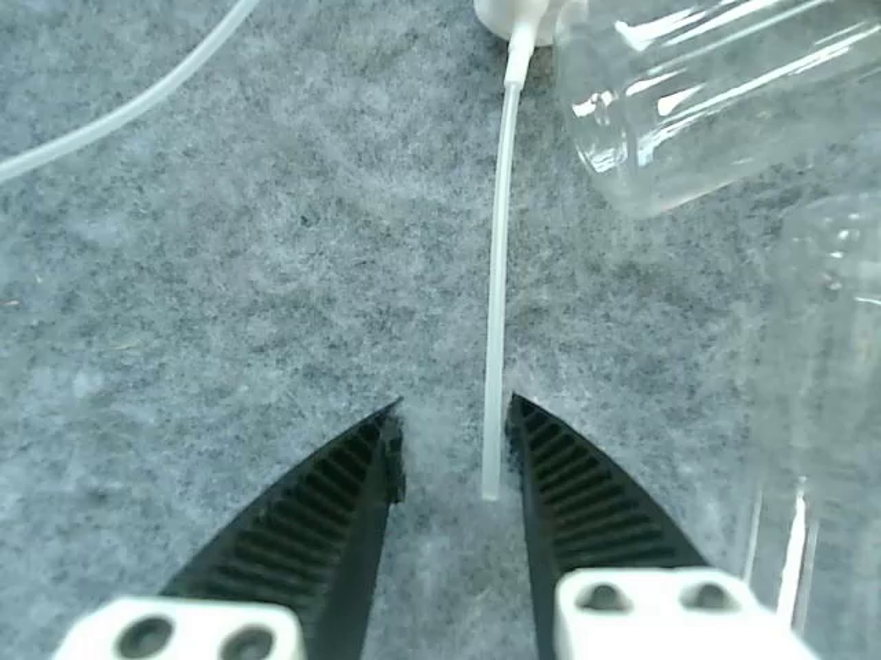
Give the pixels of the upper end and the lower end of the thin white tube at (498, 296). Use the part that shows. (508, 83) and (488, 500)
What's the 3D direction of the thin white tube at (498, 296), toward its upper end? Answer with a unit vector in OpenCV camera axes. (0.05, -0.99, 0.09)
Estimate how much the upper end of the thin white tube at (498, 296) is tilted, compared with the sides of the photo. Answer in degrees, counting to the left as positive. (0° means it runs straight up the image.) -3
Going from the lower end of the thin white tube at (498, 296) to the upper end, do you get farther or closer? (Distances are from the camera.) farther
